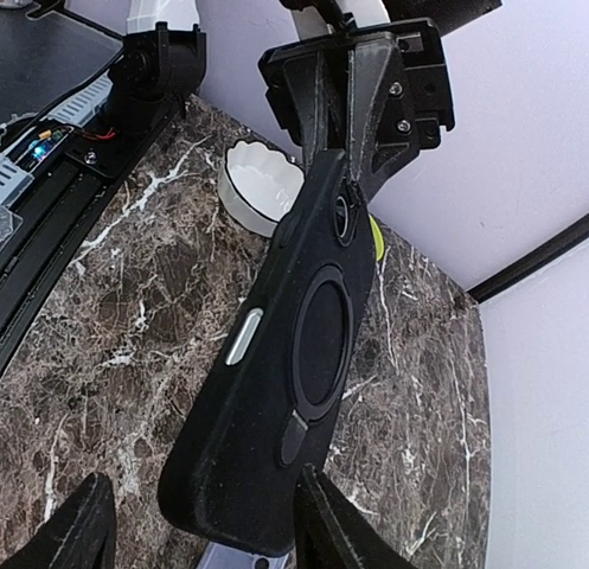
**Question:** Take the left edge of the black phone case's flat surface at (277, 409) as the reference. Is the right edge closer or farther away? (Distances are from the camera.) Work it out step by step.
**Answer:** Normal (right, down, forward): x=0.89, y=-0.01, z=-0.46
Result: Farther away.

